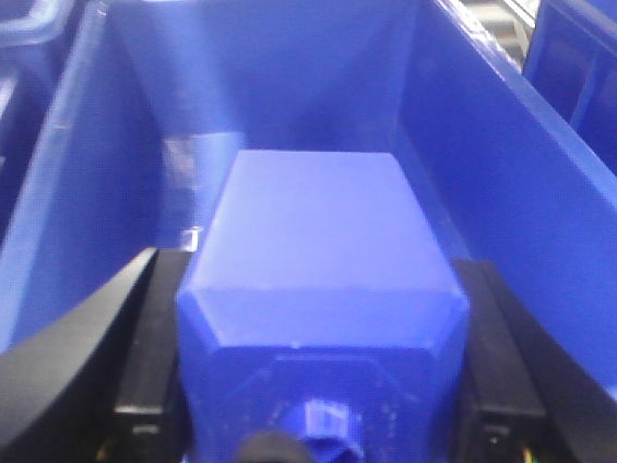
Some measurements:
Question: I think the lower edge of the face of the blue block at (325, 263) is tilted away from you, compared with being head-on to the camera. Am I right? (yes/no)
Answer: No

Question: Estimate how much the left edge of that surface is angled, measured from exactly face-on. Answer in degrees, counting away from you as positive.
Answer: -6

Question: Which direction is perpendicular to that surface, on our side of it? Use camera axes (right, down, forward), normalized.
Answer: [0.04, -0.83, -0.56]

